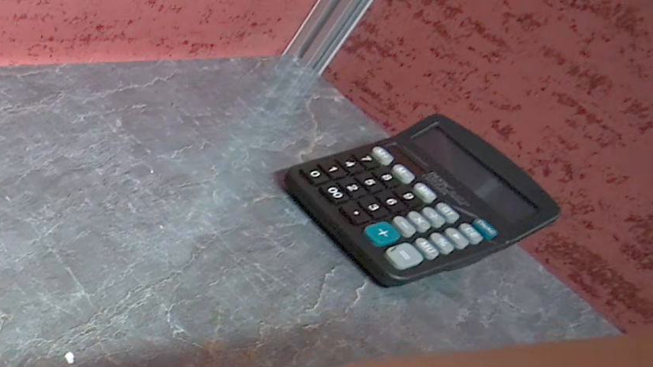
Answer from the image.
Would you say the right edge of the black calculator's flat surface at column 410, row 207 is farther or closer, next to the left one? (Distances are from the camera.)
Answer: farther
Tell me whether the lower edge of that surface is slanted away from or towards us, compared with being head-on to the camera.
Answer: towards
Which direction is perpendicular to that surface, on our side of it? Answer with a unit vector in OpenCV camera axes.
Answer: (0.47, -0.73, -0.49)
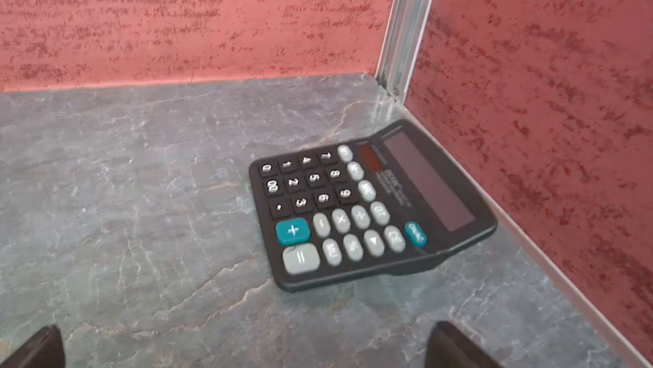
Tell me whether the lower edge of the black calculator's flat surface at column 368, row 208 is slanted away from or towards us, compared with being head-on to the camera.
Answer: towards
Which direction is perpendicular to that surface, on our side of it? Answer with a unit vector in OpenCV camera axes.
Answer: (-0.01, -0.71, -0.70)
